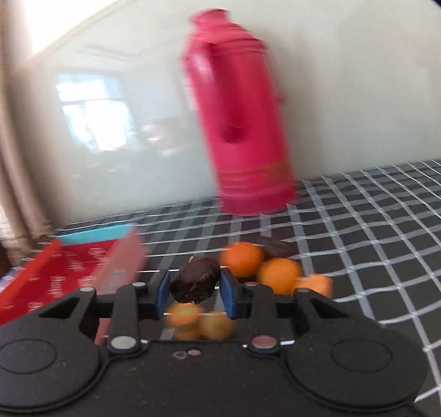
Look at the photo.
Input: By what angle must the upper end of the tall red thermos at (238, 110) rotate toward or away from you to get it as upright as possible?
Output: Turn it away from me by 2 deg.
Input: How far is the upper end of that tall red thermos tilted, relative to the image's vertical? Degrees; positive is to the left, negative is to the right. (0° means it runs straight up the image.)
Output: 15
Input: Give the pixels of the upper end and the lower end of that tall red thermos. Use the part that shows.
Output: (207, 9) and (260, 215)
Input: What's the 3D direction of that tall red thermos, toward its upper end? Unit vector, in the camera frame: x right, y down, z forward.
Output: [-0.22, -0.88, -0.41]
